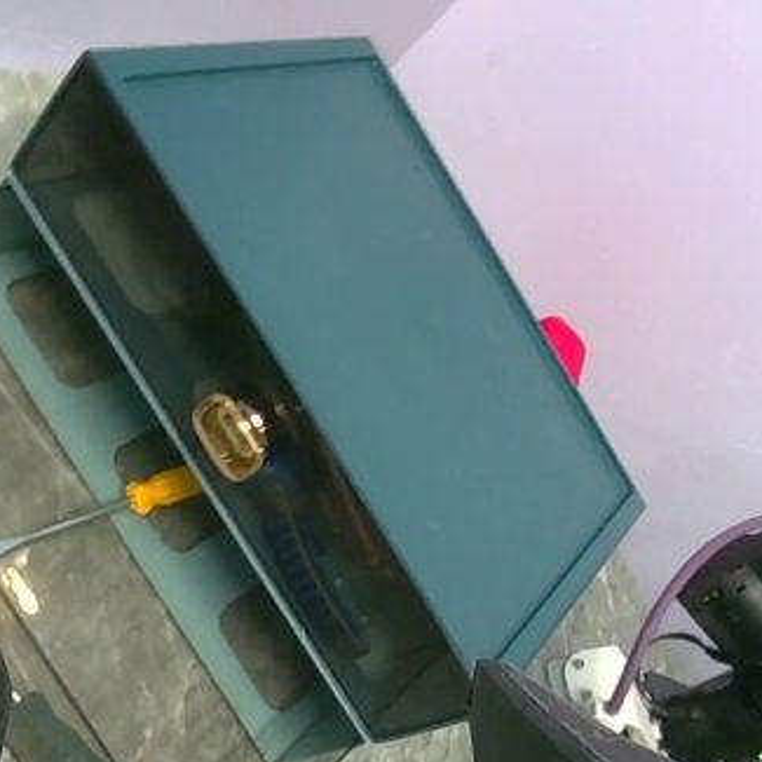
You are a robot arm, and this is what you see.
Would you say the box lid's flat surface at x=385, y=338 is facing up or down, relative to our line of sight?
Up
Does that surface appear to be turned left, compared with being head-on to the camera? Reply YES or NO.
NO
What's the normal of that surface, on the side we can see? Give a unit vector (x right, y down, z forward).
(0.70, -0.45, -0.55)
